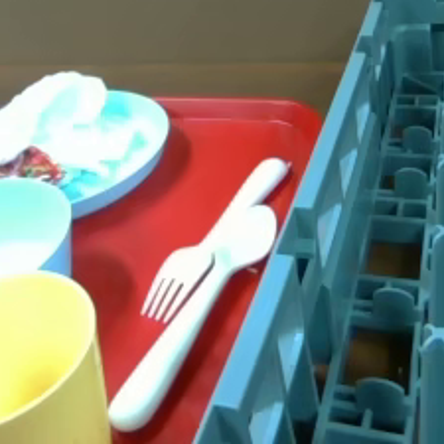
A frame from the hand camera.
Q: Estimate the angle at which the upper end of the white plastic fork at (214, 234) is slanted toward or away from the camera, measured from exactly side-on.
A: Away from the camera by 41°.
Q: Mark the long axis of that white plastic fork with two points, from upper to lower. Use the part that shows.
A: (280, 157) and (144, 316)
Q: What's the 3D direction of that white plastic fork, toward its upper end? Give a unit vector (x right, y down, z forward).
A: x=0.50, y=-0.57, z=0.65
